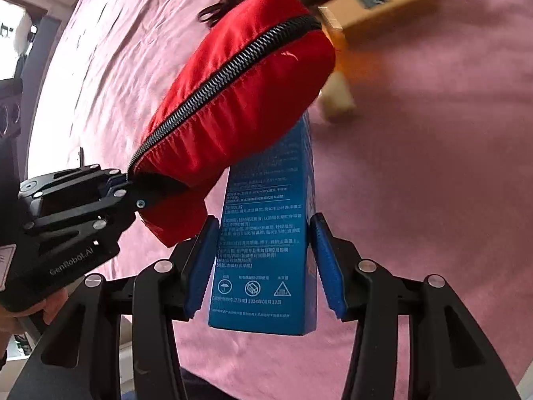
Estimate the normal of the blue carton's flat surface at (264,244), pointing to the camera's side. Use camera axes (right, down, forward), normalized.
x=-0.30, y=-0.44, z=-0.85
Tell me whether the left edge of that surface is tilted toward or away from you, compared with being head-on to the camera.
away
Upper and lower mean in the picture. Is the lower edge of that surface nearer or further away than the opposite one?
nearer
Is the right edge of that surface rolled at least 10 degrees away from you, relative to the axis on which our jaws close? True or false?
false
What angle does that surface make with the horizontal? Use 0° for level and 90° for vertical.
28 degrees
